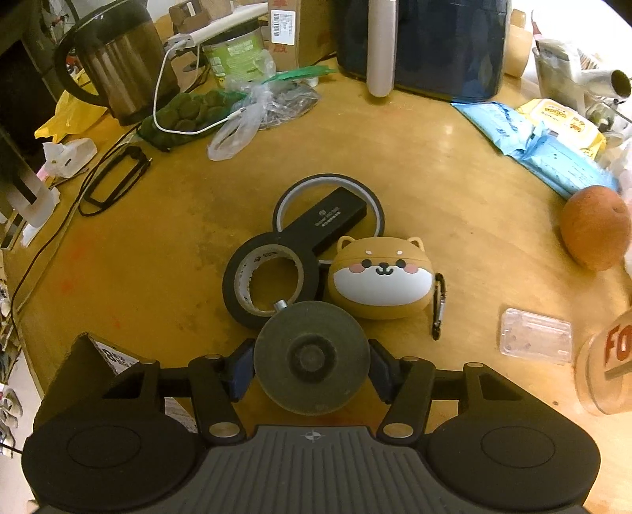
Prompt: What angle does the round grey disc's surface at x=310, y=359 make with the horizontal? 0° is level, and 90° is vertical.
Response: 19°

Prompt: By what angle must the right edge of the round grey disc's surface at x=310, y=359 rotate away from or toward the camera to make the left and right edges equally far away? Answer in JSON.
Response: {"turn": "away", "degrees": 7}

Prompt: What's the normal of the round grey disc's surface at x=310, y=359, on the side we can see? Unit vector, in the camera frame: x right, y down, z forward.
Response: (-0.10, -0.23, -0.97)

